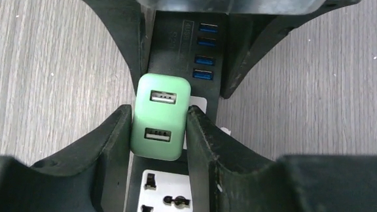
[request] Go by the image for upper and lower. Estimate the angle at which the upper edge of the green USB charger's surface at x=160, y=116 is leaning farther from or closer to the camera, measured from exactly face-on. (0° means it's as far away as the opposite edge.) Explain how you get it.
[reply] Normal (right, down, forward): [0.10, -0.07, -0.99]
Result: Farther from the camera by 2 degrees
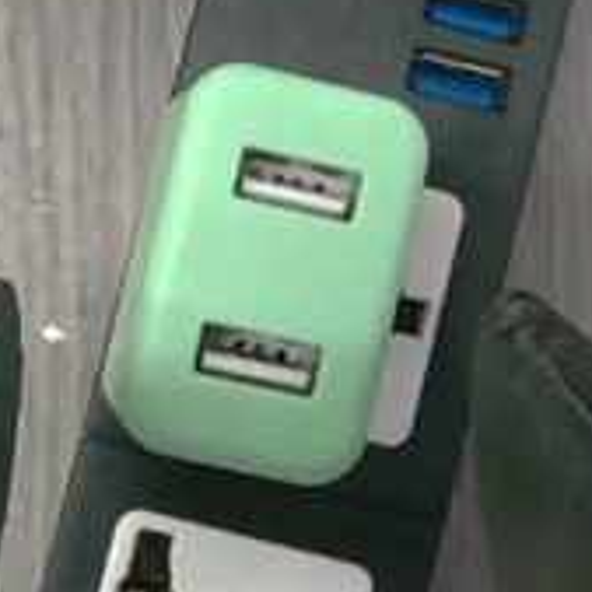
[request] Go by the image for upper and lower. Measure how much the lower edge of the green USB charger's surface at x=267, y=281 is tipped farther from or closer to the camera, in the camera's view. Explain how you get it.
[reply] Normal (right, down, forward): [0.11, 0.03, -0.99]
Result: Farther from the camera by 1 degree
